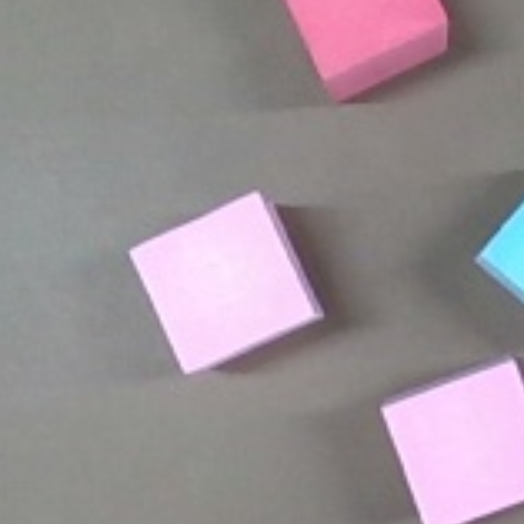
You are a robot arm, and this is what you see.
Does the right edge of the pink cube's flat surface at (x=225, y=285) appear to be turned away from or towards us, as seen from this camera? Towards us
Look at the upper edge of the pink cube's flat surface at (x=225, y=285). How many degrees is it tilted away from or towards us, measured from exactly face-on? Away from us by 2 degrees
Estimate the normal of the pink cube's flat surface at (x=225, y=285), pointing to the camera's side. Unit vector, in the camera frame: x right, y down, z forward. [-0.13, -0.05, -0.99]
